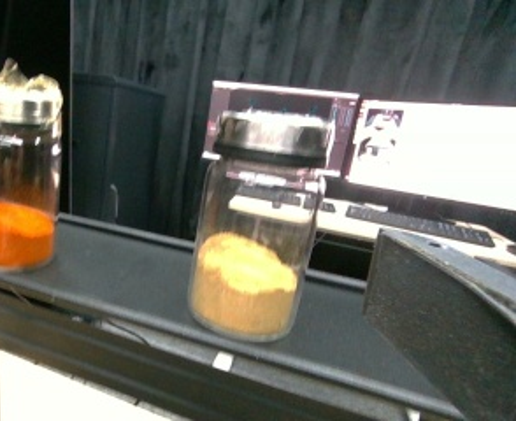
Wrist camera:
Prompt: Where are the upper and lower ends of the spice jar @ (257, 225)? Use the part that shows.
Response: (277, 112) and (237, 338)

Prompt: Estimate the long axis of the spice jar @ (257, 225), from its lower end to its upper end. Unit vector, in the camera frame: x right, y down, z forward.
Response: [0.16, -0.97, -0.17]

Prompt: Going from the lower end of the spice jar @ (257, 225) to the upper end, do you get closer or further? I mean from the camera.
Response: Closer.

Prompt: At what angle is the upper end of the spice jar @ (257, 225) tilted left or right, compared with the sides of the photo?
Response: Right by 10 degrees.

